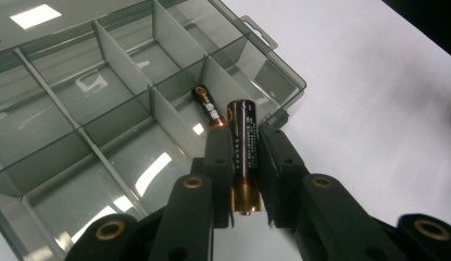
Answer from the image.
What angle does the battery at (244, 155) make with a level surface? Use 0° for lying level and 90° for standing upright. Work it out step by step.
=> Ends: upper (242, 99); lower (246, 214)
Axis, lower to upper (right, down, forward): [-0.03, -1.00, 0.05]
Up: [0.28, -0.39, -0.88]
Result: 19 degrees
